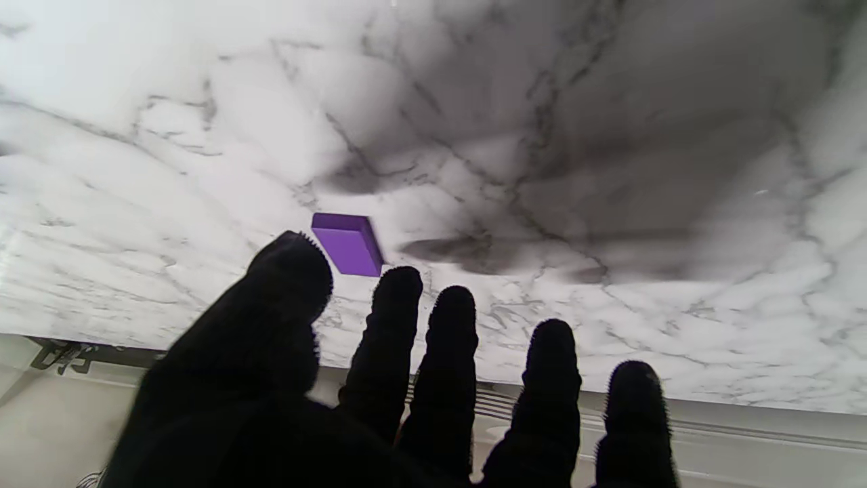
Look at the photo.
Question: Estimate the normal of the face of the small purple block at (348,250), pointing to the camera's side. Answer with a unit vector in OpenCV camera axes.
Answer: x=-0.14, y=0.86, z=-0.48

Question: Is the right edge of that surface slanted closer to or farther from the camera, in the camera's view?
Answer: closer

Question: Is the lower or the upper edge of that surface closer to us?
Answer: upper

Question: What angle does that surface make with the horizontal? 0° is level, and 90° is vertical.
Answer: 2°

